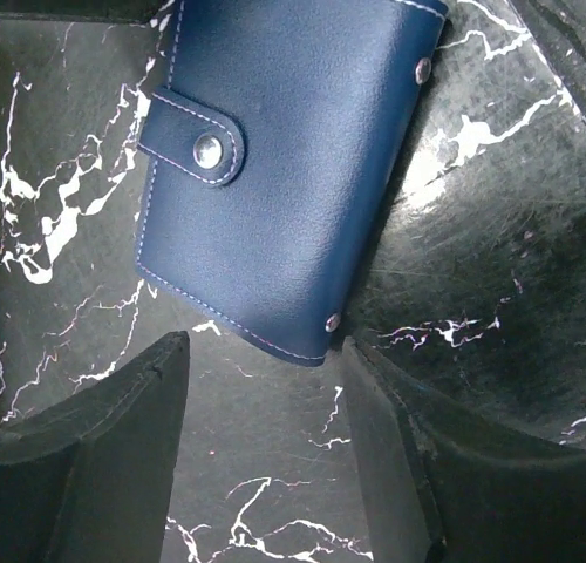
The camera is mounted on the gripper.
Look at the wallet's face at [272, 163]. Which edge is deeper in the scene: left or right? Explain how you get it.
Normal (right, down, forward): [-0.43, 0.20, -0.88]
Result: left
